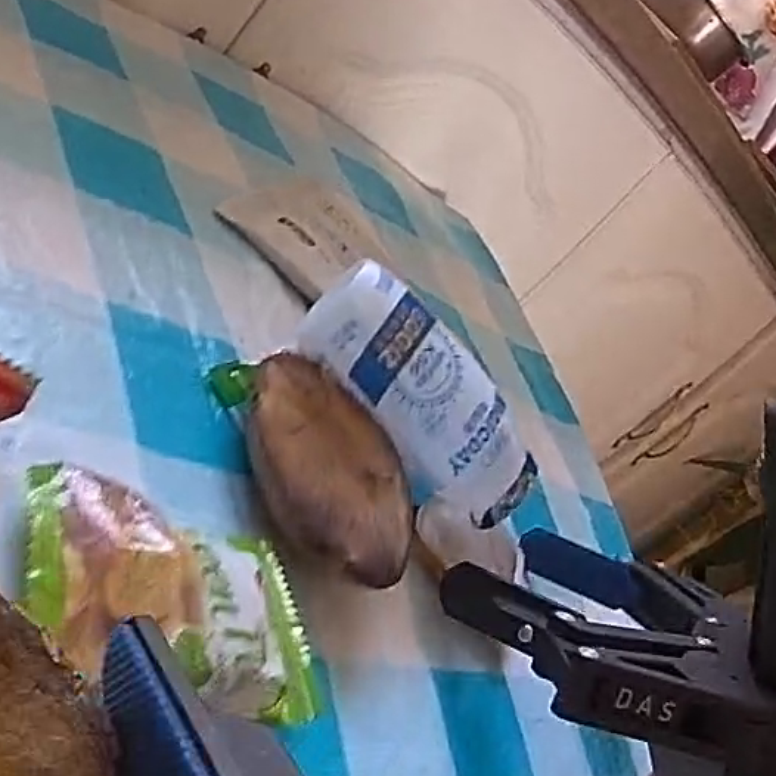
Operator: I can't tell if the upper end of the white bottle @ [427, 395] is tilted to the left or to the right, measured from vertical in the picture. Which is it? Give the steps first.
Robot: Ends: upper [339, 279]; lower [508, 516]
Result: to the left
